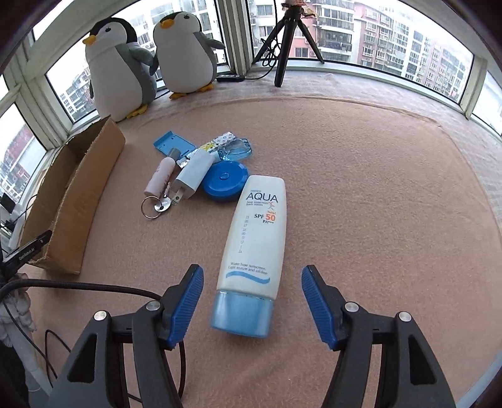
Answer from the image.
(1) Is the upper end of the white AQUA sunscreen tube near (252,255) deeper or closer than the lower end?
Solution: deeper
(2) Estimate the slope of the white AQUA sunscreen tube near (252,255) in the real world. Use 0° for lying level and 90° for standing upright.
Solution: 3°
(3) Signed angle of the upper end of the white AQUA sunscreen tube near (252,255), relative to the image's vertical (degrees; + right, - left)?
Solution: 10
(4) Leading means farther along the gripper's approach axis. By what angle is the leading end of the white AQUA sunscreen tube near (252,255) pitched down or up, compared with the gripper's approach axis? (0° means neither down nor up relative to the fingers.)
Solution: 44° up
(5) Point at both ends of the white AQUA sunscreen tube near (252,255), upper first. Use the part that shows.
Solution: (266,175) and (238,334)
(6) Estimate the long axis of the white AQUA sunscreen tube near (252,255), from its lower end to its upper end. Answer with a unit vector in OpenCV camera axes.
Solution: [0.17, -0.81, 0.56]
